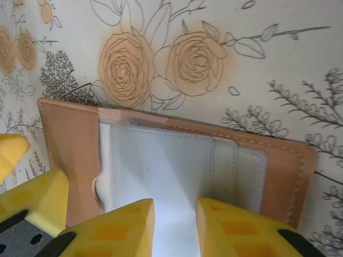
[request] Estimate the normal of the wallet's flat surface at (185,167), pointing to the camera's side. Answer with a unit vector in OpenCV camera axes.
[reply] [-0.48, 0.24, -0.84]
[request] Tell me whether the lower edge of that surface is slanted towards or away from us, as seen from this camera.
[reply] Away
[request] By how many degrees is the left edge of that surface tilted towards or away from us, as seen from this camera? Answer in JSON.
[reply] {"direction": "away", "degrees": 28}
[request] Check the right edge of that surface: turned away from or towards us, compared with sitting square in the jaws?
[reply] Towards
